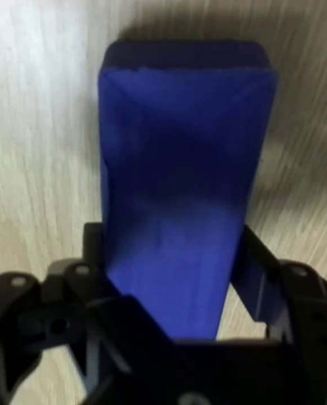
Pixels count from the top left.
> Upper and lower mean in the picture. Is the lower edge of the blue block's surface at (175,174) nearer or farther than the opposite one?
Farther
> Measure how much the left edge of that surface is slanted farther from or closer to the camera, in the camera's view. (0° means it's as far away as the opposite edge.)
4 degrees closer
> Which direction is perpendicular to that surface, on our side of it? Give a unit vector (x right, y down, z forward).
(0.04, 0.50, -0.86)
